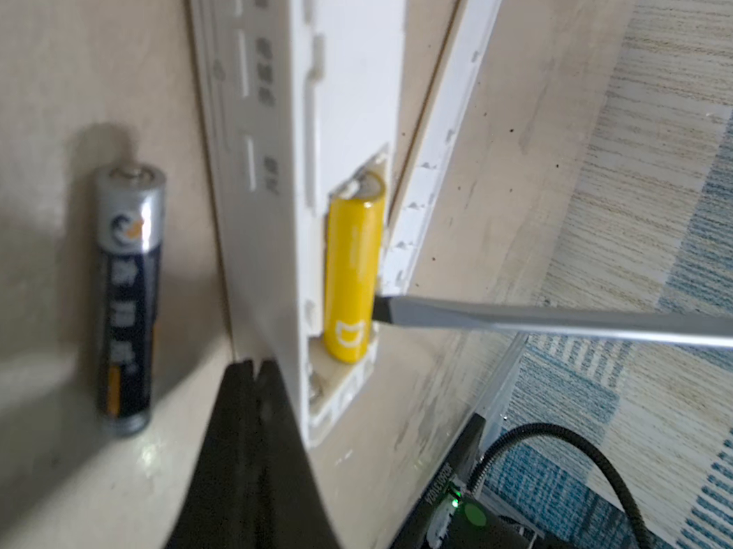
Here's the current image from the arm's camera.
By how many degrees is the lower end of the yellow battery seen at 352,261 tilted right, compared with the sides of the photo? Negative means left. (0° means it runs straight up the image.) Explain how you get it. Ends: lower 341,360; upper 362,171
Result: -6
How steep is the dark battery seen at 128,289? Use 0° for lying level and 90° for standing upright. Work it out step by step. Ends: upper 129,162; lower 126,435
Axis, lower to upper (right, down, forward): [0.18, -0.83, -0.53]
Up: [0.83, 0.43, -0.36]
Result: 1°
